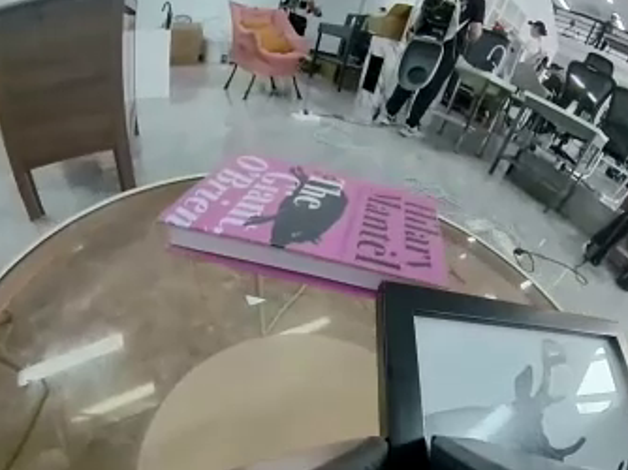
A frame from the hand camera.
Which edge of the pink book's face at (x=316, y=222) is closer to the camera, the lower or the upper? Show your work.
Normal (right, down, forward): [0.13, -0.80, -0.59]
Result: The lower edge
